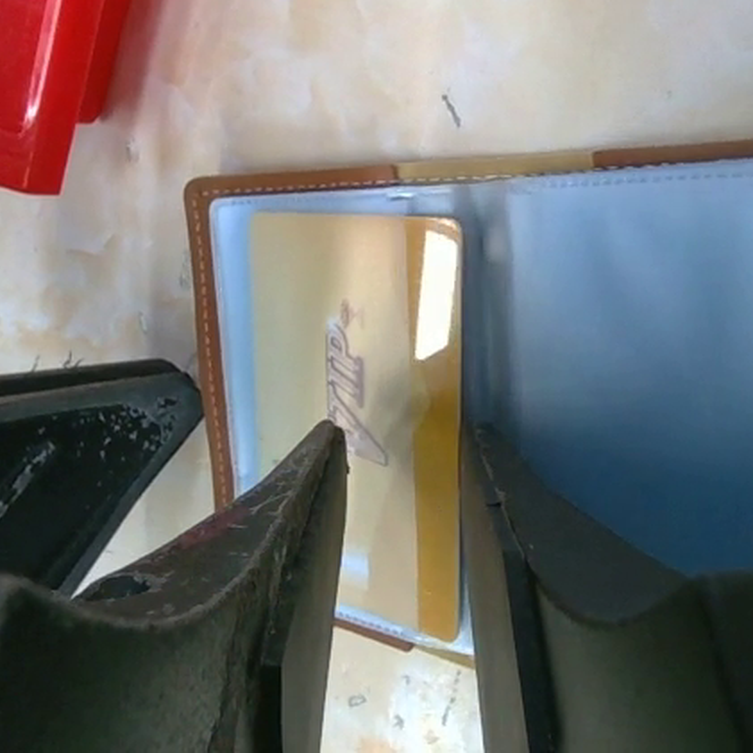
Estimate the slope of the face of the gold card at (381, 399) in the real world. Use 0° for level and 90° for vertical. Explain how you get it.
Normal (right, down, forward): x=-0.67, y=0.20, z=-0.71
Up: x=-0.63, y=0.18, z=-0.76
Result: 4°
